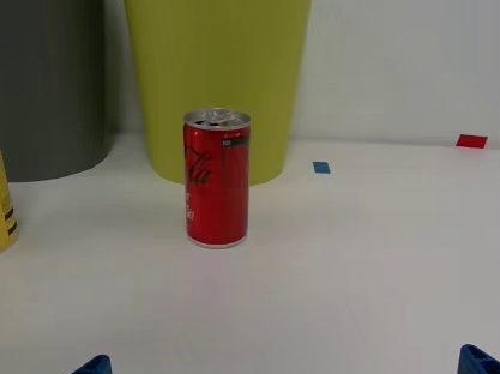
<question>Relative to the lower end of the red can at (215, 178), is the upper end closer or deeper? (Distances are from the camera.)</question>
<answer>closer</answer>
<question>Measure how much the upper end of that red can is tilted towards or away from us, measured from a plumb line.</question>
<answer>towards us by 2 degrees</answer>
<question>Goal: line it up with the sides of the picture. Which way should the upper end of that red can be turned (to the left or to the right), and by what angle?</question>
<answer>turn it to the left by 1 degree</answer>
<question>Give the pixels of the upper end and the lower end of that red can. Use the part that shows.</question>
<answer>(216, 108) and (213, 247)</answer>
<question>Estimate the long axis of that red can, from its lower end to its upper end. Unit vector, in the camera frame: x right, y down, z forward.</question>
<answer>(0.06, -0.89, -0.44)</answer>
